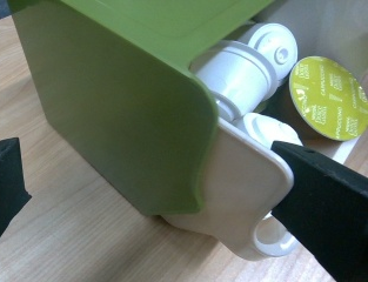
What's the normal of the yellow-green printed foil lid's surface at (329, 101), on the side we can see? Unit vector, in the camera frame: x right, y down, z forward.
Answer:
x=0.35, y=-0.26, z=-0.90
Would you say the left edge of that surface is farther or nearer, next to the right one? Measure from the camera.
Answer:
Nearer
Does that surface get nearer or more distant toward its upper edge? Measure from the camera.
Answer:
More distant
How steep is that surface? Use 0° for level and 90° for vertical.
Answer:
21°
